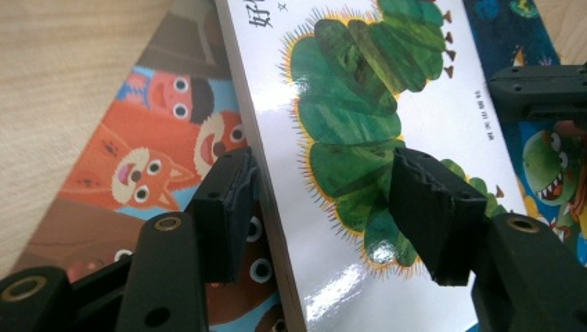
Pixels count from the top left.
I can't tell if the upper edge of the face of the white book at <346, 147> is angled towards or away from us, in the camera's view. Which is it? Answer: Away
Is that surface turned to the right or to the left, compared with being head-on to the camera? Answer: Right
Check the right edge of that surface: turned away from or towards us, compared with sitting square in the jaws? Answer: Away
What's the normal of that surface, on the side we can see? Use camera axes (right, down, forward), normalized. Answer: (0.42, -0.18, -0.89)
